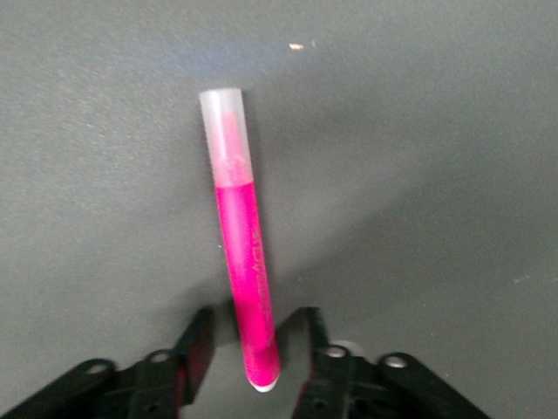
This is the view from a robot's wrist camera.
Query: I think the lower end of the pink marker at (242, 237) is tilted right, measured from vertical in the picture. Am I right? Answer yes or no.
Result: Yes
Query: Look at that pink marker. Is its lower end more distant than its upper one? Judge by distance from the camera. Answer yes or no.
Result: Yes
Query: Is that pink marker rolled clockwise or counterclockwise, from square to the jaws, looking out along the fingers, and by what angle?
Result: 6° counterclockwise
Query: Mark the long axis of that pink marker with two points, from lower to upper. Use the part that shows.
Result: (267, 391) and (219, 89)
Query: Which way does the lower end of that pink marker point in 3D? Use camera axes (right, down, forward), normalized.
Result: (0.12, 0.97, 0.22)
